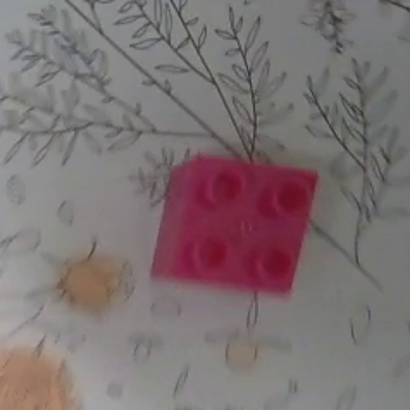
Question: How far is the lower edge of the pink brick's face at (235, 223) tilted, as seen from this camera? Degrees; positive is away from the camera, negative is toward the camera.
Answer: -5

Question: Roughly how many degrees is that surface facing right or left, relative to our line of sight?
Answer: Right by 16°

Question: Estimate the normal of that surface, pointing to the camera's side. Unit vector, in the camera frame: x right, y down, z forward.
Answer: (0.24, -0.11, -0.96)

